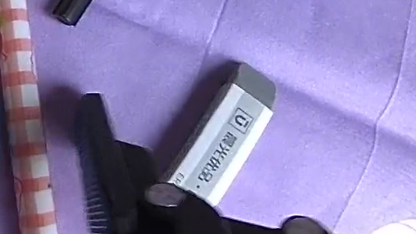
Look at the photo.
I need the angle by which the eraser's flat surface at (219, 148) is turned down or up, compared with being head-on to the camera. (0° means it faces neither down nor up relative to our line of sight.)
Up by 2°
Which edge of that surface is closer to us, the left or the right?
Left
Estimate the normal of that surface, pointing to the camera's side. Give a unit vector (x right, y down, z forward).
(0.33, -0.10, -0.94)
